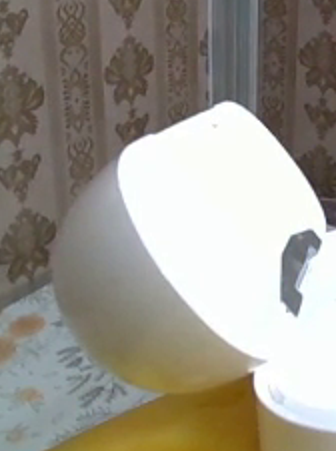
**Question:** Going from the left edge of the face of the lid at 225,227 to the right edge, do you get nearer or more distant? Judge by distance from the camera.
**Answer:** more distant

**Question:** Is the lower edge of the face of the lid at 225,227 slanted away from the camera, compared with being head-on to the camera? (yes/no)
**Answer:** no

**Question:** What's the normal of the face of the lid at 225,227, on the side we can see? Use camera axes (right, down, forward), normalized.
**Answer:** x=0.54, y=-0.52, z=-0.67

